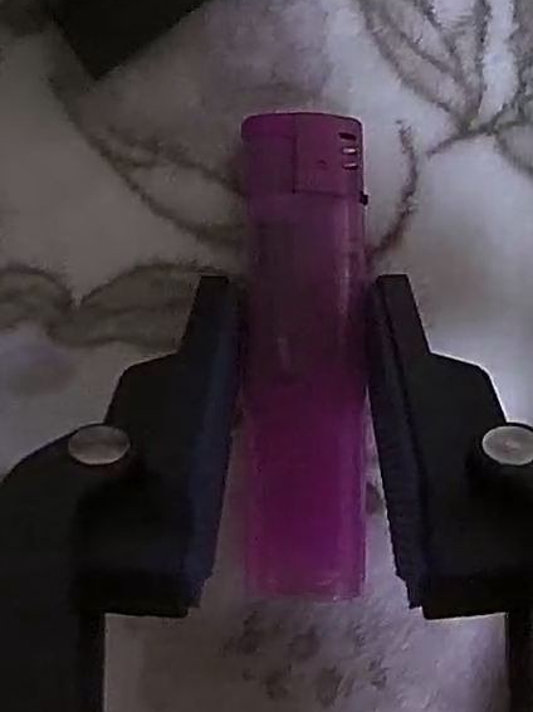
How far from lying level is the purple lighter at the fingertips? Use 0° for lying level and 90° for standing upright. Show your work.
Ends: upper (302, 112); lower (304, 601)
Axis, lower to upper (right, down, forward): [0.00, -1.00, -0.07]
Up: [-0.12, 0.01, -0.99]
Result: 4°
